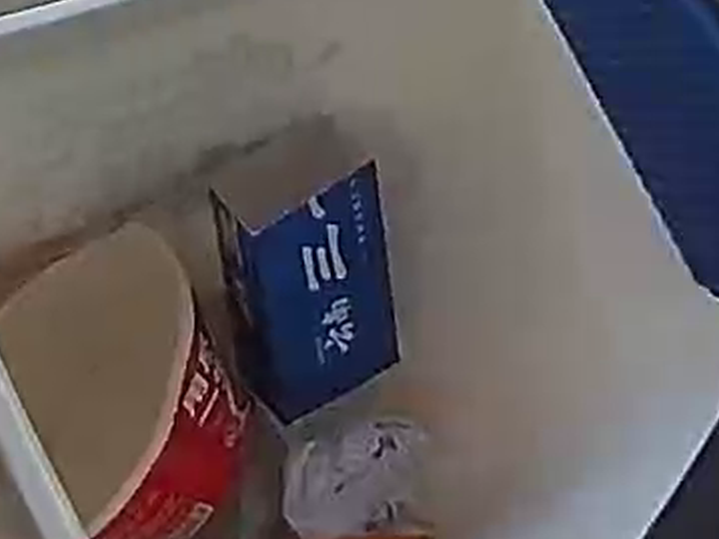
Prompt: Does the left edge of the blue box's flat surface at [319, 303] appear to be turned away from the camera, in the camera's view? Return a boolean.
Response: False

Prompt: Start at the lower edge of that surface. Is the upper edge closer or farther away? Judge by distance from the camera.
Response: Closer

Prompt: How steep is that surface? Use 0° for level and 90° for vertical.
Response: 46 degrees

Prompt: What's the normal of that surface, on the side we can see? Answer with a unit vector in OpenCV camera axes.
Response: x=0.61, y=0.39, z=-0.69

